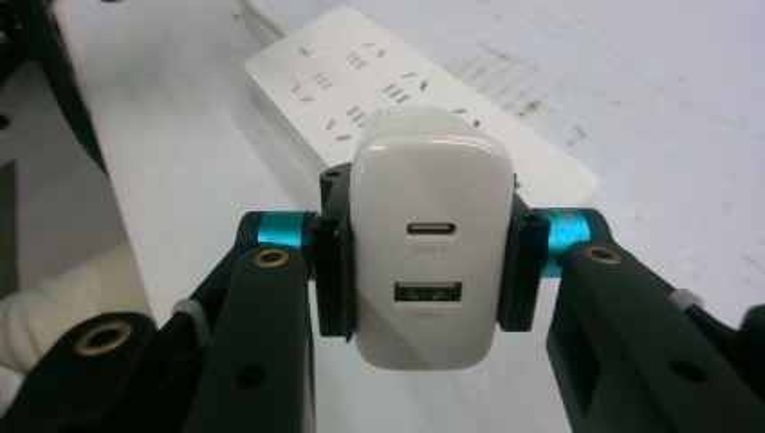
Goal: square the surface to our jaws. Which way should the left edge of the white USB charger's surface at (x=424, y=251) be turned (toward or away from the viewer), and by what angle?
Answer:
turn it toward the viewer by 1°
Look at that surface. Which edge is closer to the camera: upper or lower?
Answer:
the upper edge
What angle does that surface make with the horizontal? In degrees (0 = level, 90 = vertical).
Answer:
51°
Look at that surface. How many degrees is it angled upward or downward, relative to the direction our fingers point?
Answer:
downward by 1°
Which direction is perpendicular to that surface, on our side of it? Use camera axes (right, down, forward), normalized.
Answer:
[-0.01, 0.32, -0.95]
